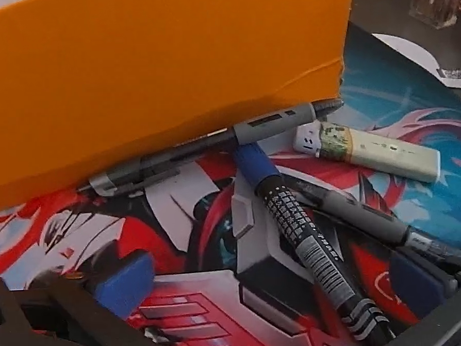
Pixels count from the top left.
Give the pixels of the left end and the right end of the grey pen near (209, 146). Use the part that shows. (79, 195) and (341, 99)
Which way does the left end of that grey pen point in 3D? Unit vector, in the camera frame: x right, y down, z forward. x=-0.94, y=0.35, z=-0.06
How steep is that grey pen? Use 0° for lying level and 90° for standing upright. 9°.
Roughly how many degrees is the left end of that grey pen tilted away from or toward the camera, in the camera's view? Toward the camera by 2°.
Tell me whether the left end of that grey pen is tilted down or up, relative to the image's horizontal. Down.
